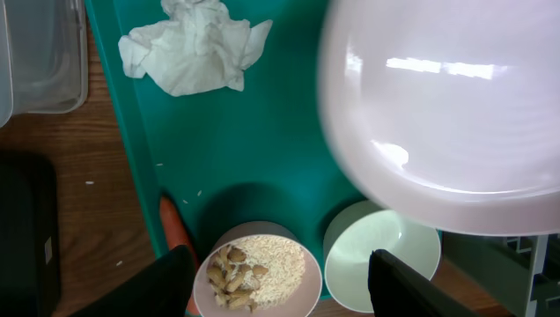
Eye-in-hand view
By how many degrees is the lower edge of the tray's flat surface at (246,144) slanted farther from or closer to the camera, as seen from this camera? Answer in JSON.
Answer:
{"direction": "farther", "degrees": 13}
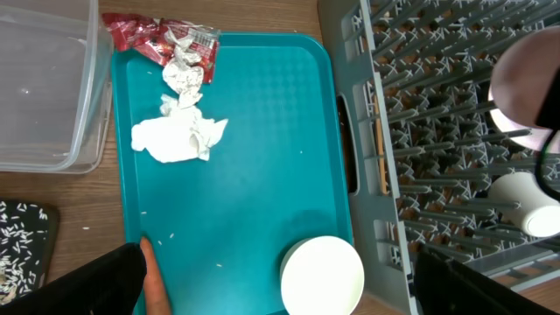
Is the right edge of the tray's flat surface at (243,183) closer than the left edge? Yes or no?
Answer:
no
